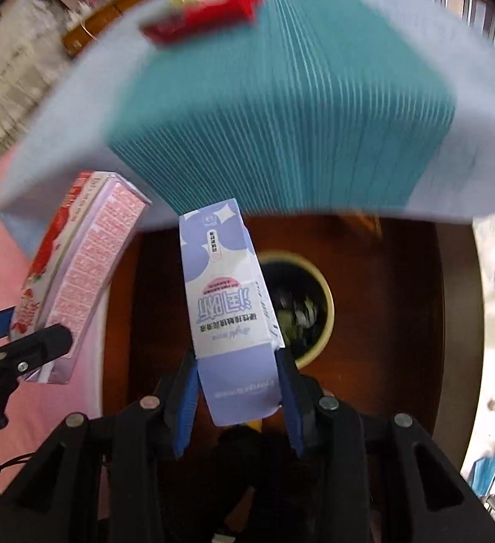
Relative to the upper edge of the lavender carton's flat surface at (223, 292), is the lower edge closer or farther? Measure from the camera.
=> closer
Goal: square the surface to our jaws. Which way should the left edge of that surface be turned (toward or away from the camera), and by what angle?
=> turn it toward the camera by 10°
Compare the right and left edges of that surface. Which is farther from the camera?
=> the left edge
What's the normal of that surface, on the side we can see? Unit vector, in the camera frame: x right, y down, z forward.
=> x=-0.14, y=-0.46, z=-0.88
